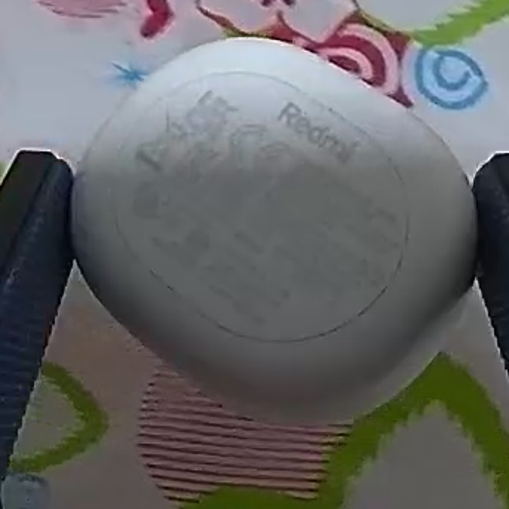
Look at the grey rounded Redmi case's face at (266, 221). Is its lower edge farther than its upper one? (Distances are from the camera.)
nope
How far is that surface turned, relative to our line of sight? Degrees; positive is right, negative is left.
-9
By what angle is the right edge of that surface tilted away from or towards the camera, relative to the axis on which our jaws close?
towards by 8 degrees
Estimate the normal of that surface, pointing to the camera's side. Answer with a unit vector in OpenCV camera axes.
x=-0.16, y=-0.26, z=-0.95
